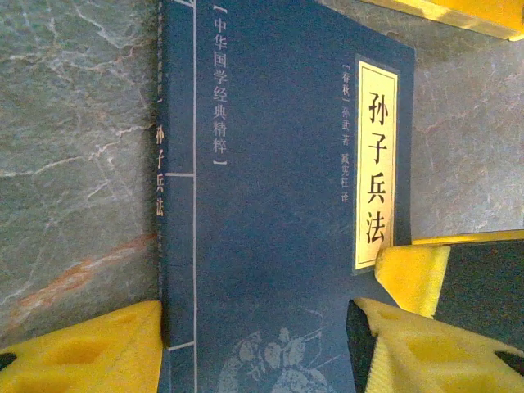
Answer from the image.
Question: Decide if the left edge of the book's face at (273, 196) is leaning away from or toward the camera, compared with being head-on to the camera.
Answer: toward

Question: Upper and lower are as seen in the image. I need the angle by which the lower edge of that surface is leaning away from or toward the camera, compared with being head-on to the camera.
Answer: away by 2°

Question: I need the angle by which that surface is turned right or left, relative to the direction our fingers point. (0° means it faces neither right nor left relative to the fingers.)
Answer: right by 40°

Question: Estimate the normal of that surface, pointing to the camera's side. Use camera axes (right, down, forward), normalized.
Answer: x=0.60, y=0.02, z=-0.80

